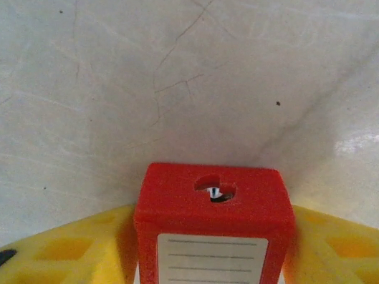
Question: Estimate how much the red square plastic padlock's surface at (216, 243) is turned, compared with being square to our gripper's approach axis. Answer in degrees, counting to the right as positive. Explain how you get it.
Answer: Normal (right, down, forward): (-0.04, 0.49, -0.87)
Fingers: (0.05, -0.53, 0.85)
Result: 0

